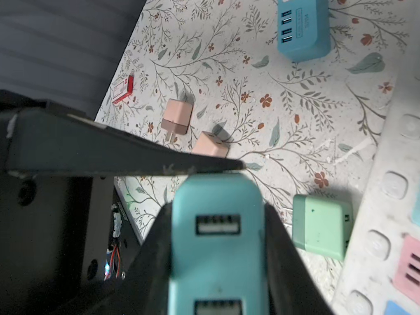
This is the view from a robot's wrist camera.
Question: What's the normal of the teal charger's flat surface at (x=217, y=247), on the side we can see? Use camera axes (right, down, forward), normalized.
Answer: [-0.03, 0.04, -1.00]

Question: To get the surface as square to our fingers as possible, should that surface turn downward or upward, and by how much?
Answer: turn it downward by 42°

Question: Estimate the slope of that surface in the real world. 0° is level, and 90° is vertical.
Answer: 45°

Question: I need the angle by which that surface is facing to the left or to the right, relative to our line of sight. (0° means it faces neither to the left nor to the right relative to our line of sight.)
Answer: 0°

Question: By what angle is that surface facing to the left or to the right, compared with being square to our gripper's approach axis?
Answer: to the left by 1°

